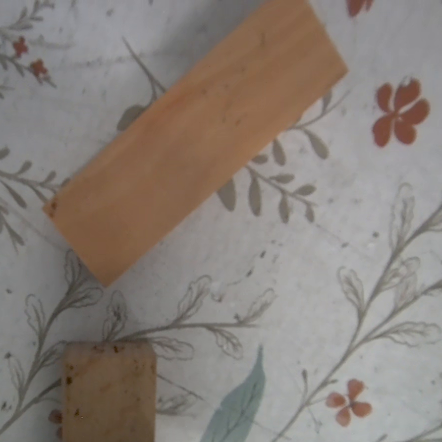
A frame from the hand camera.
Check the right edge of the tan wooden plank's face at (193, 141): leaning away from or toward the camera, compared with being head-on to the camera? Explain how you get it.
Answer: Normal (right, down, forward): x=0.37, y=-0.04, z=-0.93
Result: away
